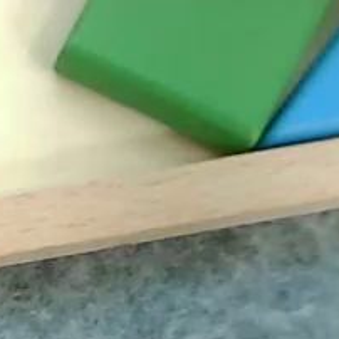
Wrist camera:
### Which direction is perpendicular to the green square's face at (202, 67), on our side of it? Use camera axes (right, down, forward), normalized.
x=0.32, y=-0.33, z=-0.89

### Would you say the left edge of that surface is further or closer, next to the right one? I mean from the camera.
Closer

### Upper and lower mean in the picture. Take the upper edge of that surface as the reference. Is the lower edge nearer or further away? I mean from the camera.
Nearer

